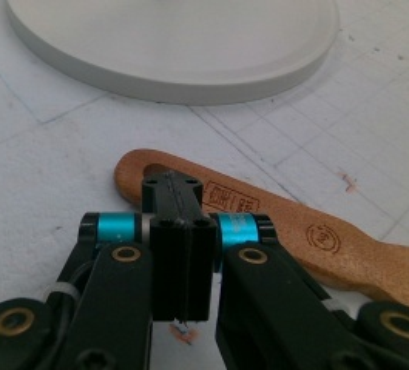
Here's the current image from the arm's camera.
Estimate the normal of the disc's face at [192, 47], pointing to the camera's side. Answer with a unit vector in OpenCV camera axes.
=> [0.24, -0.57, -0.78]
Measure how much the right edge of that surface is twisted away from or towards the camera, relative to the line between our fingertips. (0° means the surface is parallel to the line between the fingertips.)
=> 5° away
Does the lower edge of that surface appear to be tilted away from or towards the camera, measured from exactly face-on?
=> Towards
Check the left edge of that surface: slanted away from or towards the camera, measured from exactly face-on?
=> Towards
